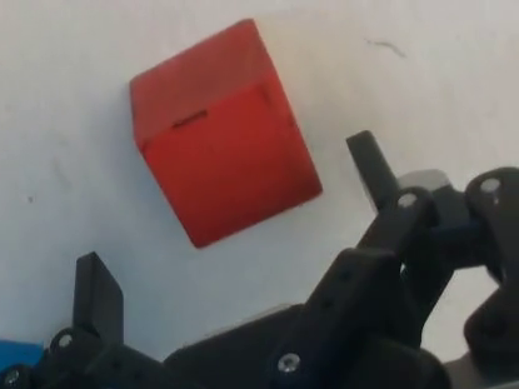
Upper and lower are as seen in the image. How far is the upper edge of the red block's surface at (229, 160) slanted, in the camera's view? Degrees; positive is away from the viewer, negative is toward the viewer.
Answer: -30
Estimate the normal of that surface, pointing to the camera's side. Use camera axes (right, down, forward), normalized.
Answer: (0.18, 0.54, -0.83)
